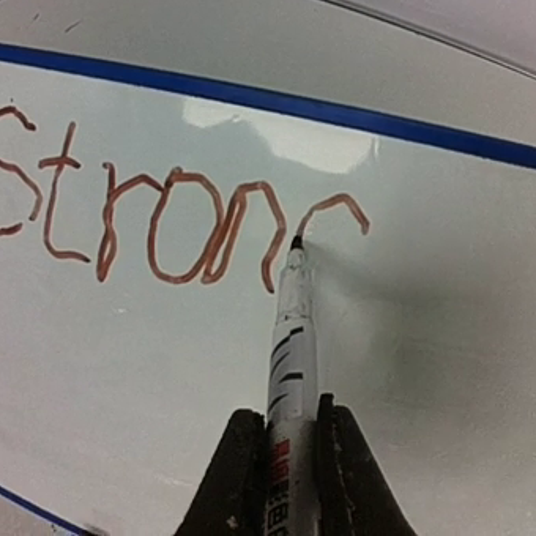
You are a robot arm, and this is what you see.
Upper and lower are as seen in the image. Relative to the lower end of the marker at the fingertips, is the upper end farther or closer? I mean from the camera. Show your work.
Ends: upper column 295, row 237; lower column 290, row 535
Axis, lower to upper (right, down, forward): (0.05, -0.53, 0.85)
Result: farther
